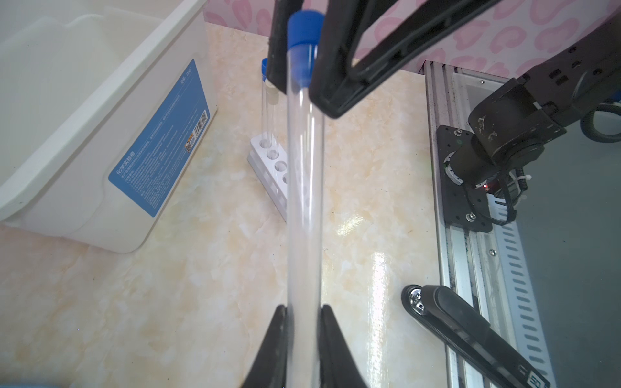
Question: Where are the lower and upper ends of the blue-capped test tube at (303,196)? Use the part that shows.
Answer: (304,387) and (302,10)

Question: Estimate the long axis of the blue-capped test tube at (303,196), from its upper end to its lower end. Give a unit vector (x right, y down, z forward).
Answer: (0.01, 1.00, 0.08)

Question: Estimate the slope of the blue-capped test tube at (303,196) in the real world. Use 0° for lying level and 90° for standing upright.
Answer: 32°.

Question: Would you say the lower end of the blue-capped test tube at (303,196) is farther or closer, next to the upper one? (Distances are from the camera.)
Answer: Farther.

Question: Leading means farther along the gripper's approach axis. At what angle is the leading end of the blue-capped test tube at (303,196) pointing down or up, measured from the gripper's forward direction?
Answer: Up by 68°.

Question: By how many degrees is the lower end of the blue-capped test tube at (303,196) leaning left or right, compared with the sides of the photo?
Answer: 0°.

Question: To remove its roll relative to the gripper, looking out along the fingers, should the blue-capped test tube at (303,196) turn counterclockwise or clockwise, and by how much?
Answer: 0°.

